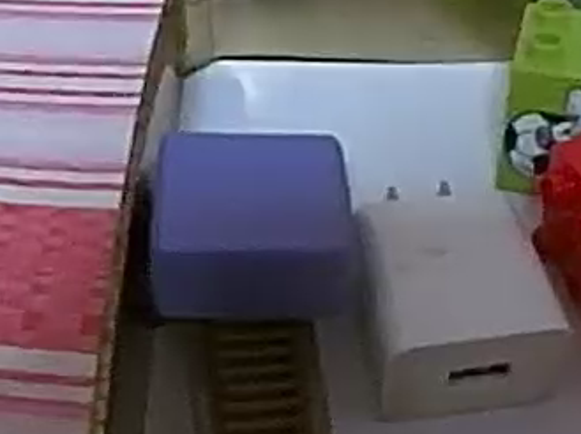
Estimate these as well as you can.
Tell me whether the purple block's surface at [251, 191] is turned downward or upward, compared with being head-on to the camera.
upward
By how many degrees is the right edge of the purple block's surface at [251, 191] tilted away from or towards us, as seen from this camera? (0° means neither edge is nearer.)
0°
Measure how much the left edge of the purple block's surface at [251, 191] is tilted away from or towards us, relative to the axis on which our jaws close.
0°
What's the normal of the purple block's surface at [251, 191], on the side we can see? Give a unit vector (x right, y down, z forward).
(0.02, -0.75, -0.67)
